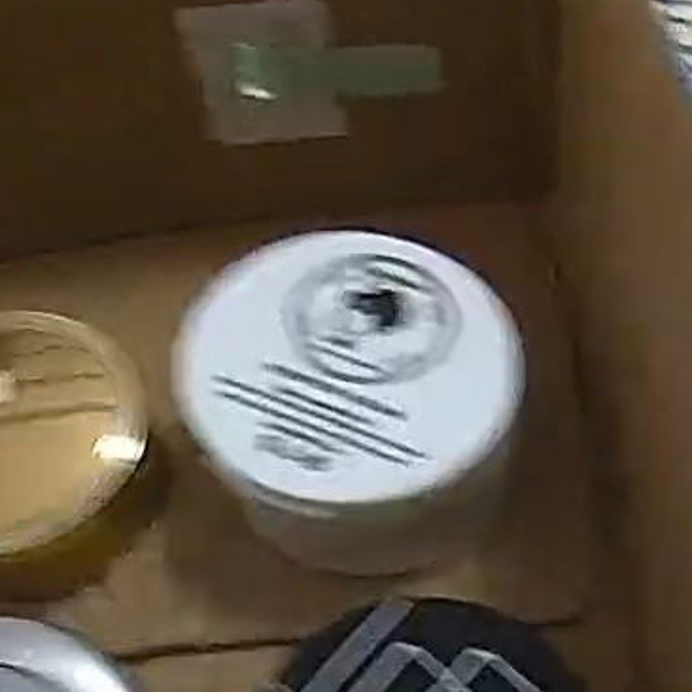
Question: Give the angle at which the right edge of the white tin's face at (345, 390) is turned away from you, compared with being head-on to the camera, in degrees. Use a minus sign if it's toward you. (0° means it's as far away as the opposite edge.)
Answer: -9

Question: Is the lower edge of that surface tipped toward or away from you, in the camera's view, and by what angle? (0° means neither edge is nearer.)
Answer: toward me by 31°

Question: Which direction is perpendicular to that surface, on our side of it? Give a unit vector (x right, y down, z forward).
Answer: x=-0.13, y=-0.54, z=-0.83

